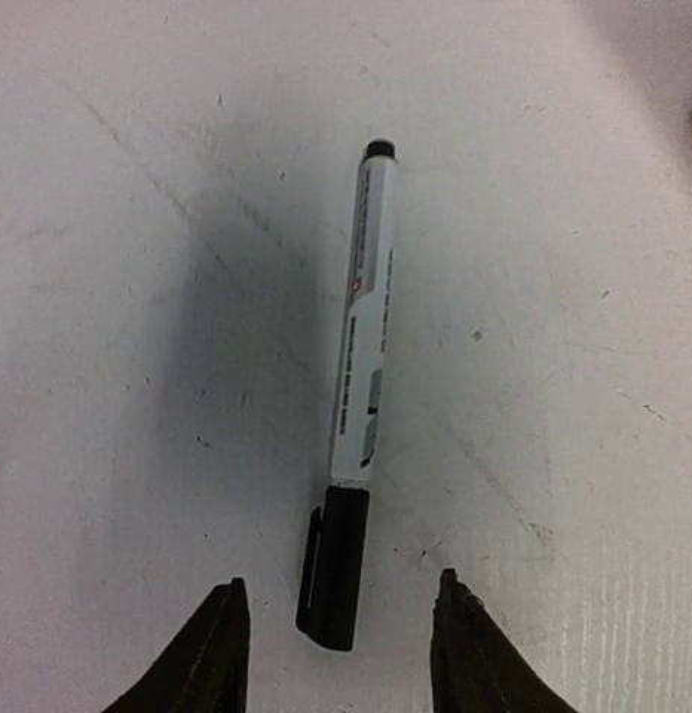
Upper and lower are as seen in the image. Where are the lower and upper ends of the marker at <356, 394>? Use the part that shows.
<324, 648> and <385, 140>
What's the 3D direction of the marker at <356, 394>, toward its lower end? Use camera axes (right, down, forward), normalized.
(-0.12, 0.96, -0.26)
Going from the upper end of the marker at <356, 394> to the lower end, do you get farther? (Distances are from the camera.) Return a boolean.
False
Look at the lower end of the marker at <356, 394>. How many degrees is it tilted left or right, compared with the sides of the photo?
7 deg left
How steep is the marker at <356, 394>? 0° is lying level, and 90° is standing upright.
1 deg
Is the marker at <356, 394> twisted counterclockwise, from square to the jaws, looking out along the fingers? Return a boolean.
False
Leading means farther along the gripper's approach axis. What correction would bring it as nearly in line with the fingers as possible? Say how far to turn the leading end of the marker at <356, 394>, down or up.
Turn it 48 deg down
